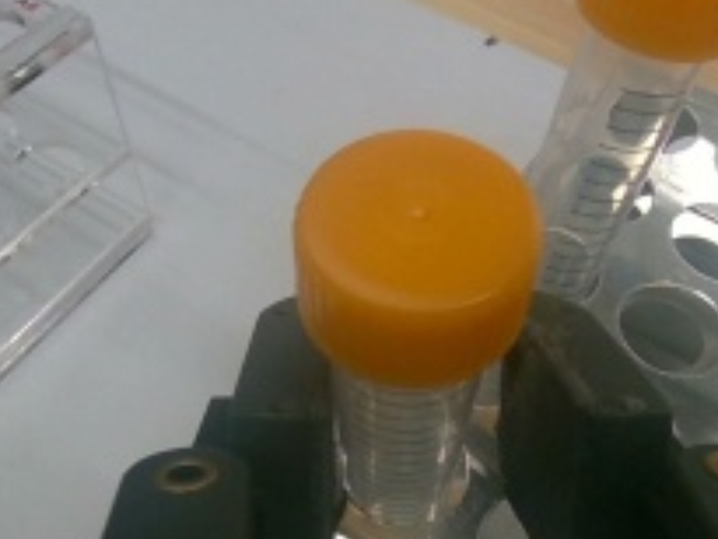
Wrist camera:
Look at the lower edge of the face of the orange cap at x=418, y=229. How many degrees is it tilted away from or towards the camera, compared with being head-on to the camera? 36° towards the camera
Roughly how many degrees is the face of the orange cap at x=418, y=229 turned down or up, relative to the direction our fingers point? 43° up
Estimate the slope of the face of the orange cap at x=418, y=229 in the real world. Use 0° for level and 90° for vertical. 7°
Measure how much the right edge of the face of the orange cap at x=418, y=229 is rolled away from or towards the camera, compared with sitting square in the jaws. 2° towards the camera
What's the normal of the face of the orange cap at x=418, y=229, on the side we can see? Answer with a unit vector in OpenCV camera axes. [-0.04, -0.55, -0.84]
